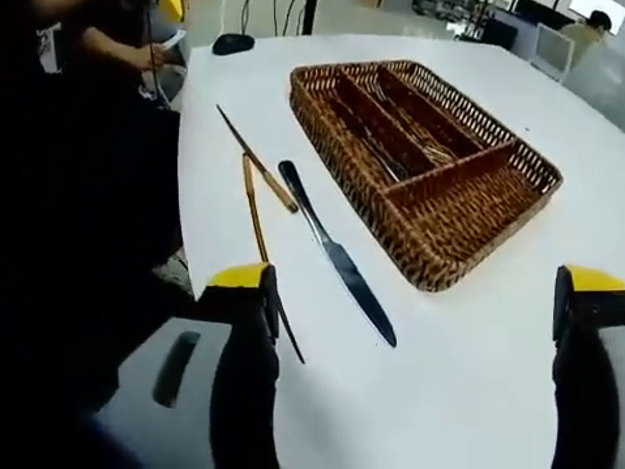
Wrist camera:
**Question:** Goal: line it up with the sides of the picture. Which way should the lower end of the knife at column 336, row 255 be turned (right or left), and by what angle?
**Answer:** turn it left by 33°

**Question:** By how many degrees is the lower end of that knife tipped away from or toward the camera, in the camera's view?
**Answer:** toward by 26°

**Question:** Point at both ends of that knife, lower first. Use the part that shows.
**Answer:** column 400, row 342 and column 282, row 161

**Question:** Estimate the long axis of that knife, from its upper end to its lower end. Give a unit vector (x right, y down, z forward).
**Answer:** [0.44, 0.77, -0.47]

